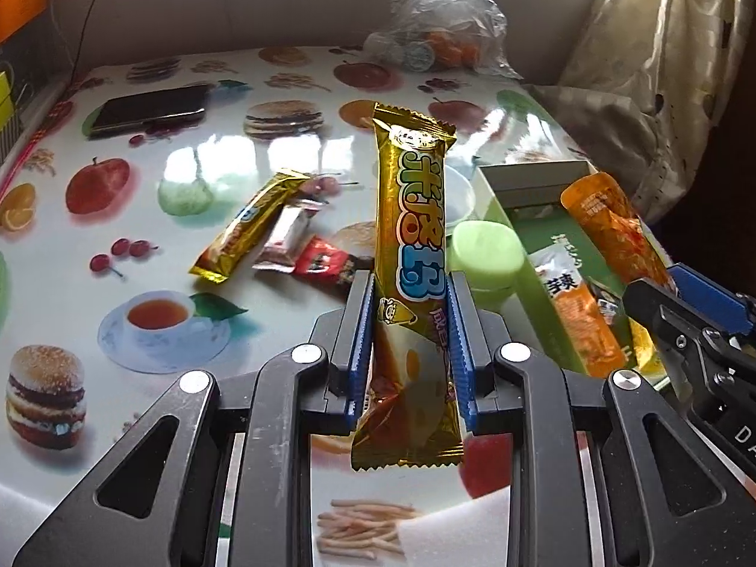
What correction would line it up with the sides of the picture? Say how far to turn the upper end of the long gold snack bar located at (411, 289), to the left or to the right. turn it right by 1°
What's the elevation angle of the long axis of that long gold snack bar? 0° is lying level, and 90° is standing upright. 16°
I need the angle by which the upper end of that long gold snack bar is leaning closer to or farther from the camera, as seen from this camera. farther by 19°
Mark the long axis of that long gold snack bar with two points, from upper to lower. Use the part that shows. (407, 104) and (413, 471)
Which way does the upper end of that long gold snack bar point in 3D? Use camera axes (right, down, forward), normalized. x=0.02, y=-0.96, z=0.27
